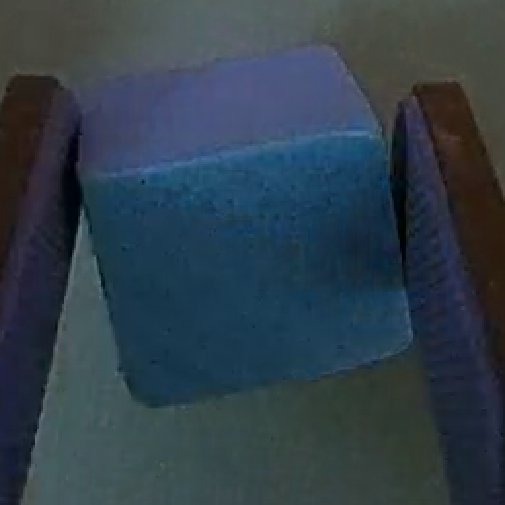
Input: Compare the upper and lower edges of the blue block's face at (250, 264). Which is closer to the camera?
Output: upper
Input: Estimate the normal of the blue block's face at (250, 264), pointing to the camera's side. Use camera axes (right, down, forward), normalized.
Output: x=0.16, y=0.47, z=-0.87
